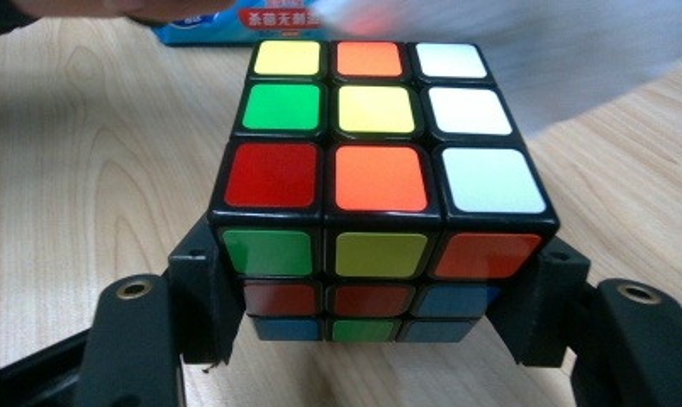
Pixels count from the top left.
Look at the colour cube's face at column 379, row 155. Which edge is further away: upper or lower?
Upper

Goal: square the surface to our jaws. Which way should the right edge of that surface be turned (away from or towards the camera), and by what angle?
Turn it 1 degree away from the camera

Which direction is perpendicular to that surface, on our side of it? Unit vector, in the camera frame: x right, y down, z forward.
[0.04, -0.56, -0.83]

